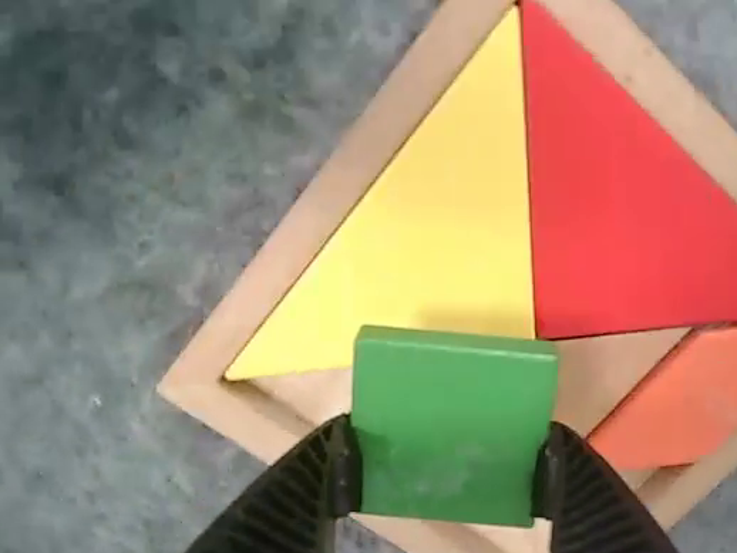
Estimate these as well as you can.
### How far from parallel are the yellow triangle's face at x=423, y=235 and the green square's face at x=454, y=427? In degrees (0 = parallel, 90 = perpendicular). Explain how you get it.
Normal (right, down, forward): (-0.05, 0.23, -0.97)
Other normal: (-0.15, 0.17, -0.97)
Result: 7°.

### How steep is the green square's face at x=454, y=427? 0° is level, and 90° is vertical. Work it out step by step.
Normal (right, down, forward): (-0.15, 0.17, -0.97)
Up: (-0.01, 0.24, -0.97)
Result: 9°.

